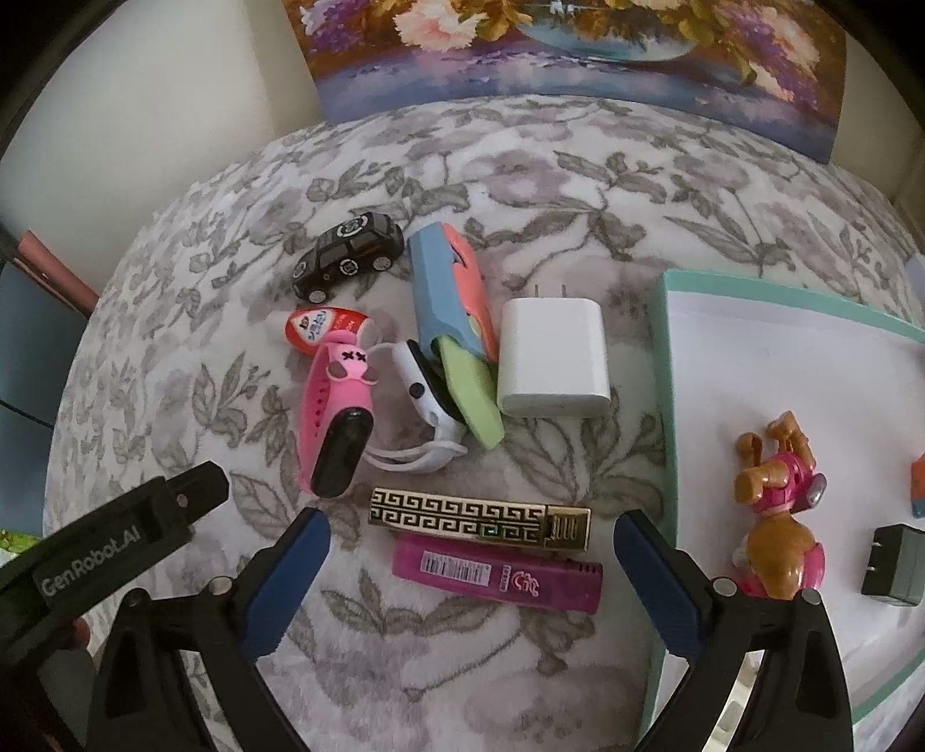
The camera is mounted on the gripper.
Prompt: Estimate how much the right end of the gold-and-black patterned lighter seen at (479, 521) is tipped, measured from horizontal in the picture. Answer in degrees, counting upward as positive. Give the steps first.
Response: Ends: right (589, 531); left (370, 503)
Result: -7

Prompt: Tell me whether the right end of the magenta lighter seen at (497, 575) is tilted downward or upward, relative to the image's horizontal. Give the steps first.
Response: Ends: right (601, 590); left (394, 550)
Result: Down

